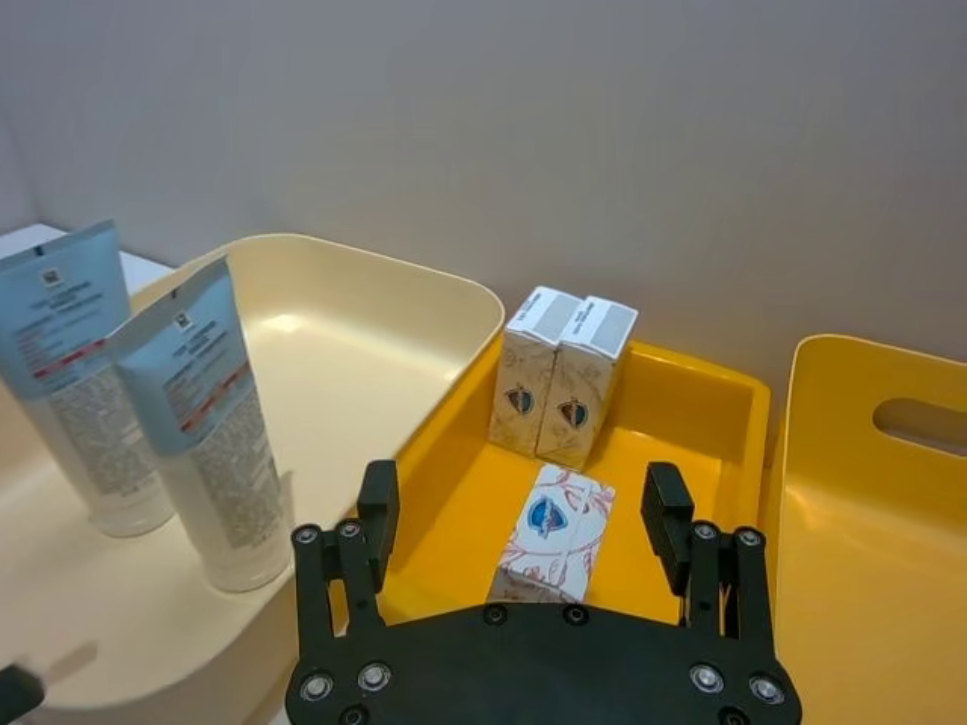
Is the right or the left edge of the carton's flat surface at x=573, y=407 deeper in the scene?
Left.
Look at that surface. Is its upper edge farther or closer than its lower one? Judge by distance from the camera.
Closer.
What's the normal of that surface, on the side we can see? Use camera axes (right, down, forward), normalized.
x=-0.40, y=0.53, z=-0.75
